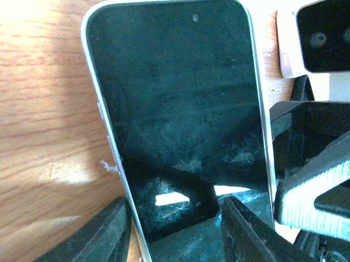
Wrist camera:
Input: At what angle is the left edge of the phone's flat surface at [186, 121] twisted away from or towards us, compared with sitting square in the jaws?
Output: towards by 17 degrees
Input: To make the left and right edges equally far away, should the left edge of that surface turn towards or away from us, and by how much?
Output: turn it away from us by 20 degrees
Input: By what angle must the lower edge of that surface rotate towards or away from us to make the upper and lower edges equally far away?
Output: turn it towards us by 10 degrees
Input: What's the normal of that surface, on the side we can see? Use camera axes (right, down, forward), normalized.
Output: x=0.28, y=0.20, z=-0.94
